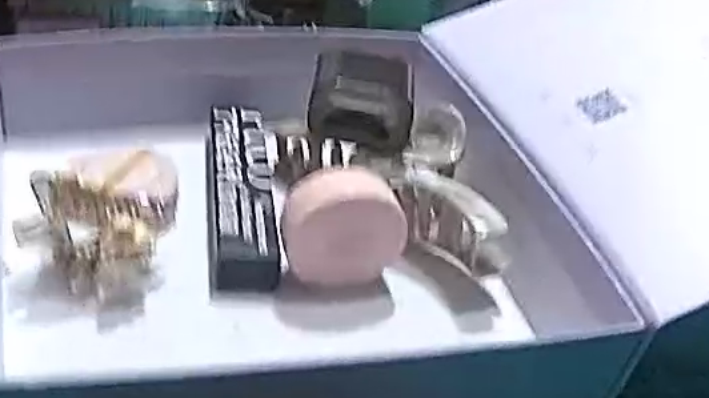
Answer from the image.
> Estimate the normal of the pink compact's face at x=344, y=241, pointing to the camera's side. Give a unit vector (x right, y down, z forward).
x=0.31, y=0.55, z=-0.78
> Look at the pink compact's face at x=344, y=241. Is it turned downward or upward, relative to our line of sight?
Down
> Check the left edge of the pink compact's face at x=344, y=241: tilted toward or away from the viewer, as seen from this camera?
Toward
